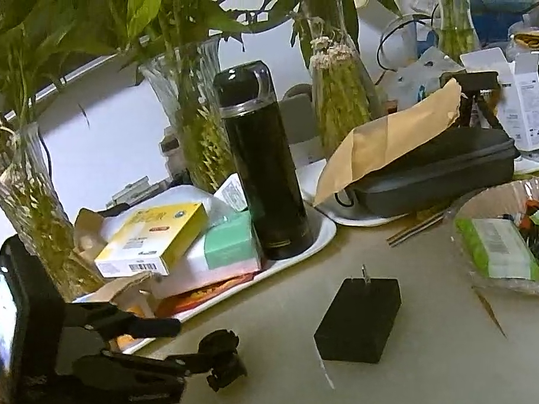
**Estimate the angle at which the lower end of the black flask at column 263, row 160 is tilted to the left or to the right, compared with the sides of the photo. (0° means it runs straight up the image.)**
To the right by 16 deg.

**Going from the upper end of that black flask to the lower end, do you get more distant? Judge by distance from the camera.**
Yes.

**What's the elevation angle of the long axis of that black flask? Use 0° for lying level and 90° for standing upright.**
88 deg.

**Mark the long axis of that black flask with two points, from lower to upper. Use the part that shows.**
column 292, row 257 and column 238, row 66

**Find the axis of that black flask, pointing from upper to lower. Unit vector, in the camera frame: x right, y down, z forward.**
[0.29, 0.89, 0.34]

